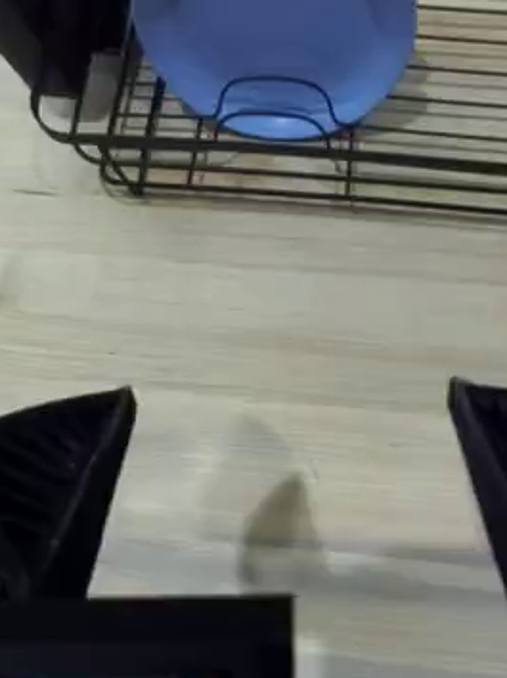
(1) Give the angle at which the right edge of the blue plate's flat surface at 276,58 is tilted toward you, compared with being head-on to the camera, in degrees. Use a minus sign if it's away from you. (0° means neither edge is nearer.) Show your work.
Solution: Normal (right, down, forward): x=-0.12, y=0.62, z=-0.77
Result: 5
